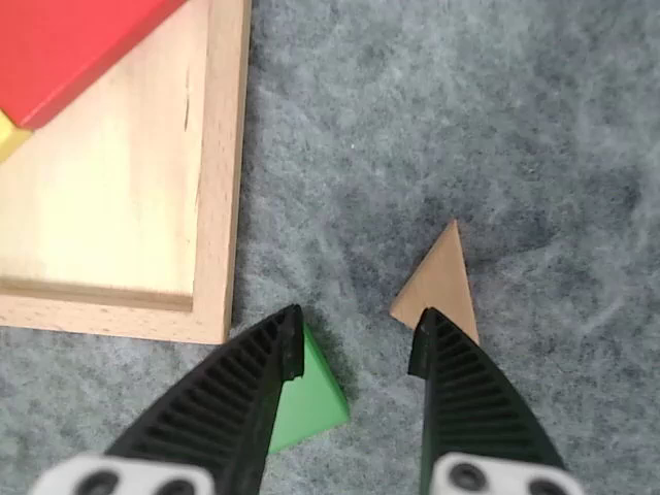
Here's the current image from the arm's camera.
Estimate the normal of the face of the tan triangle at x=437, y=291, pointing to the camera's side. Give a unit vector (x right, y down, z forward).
[-0.04, 0.18, -0.98]
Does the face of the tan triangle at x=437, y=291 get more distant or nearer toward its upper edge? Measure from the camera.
Nearer
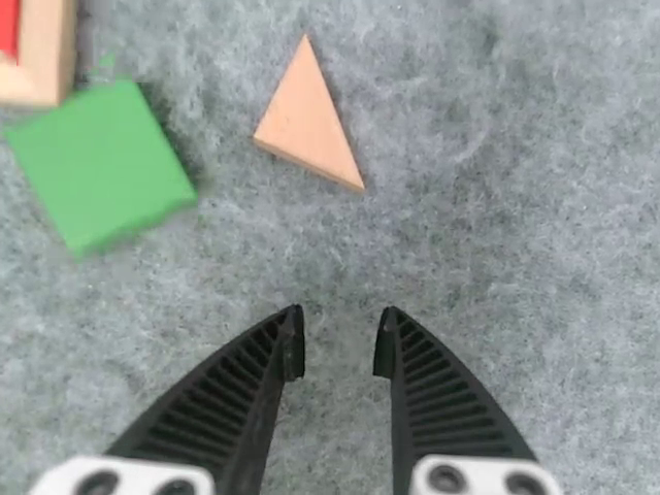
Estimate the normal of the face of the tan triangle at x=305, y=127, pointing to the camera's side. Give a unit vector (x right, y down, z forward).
[0.15, 0.02, -0.99]
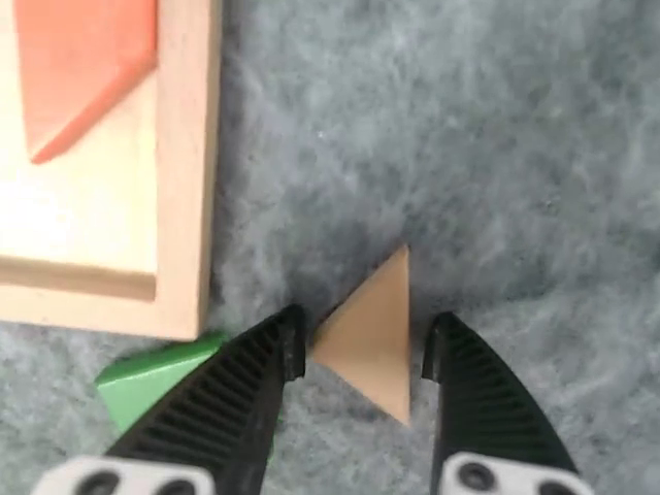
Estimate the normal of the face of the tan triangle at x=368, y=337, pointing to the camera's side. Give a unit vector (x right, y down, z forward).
[-0.11, 0.34, -0.93]
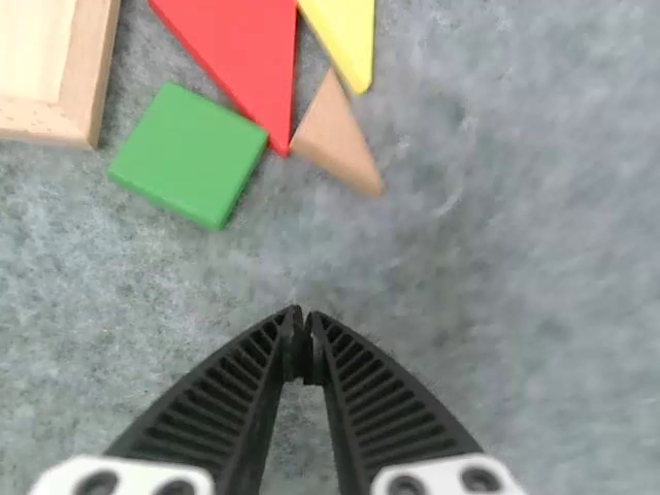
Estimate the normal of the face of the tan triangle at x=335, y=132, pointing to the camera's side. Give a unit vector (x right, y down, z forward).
[0.37, -0.30, -0.88]
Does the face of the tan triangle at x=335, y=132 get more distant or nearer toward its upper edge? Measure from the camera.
More distant
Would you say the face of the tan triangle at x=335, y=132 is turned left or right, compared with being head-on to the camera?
Right
